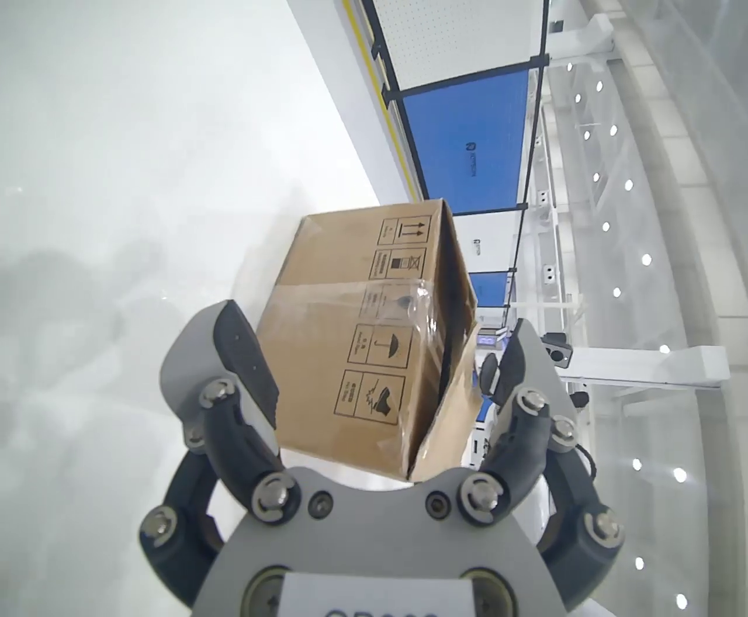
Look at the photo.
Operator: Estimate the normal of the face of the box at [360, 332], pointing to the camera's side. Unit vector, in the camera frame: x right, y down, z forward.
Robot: (-0.33, -0.46, -0.83)
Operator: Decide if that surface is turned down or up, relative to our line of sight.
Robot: Up.
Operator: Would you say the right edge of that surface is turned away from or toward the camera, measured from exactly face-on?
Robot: Toward.
